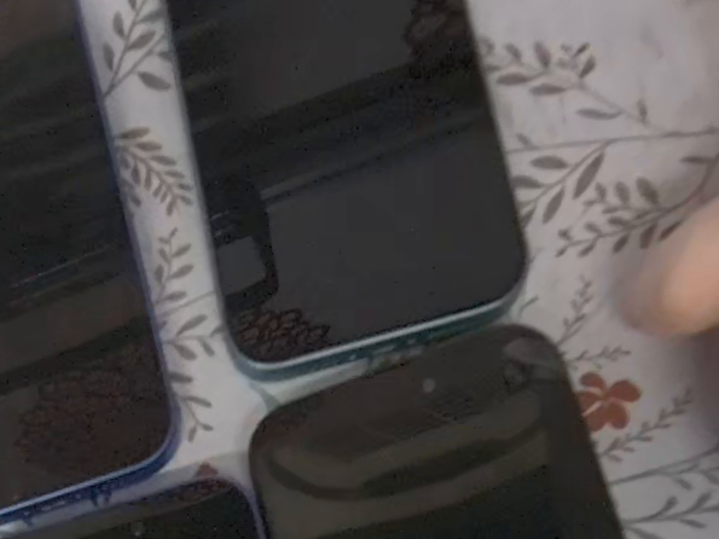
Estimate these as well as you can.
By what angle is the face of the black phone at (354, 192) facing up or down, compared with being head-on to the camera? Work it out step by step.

Normal (right, down, forward): x=0.03, y=-0.54, z=-0.84
Result: 37° up

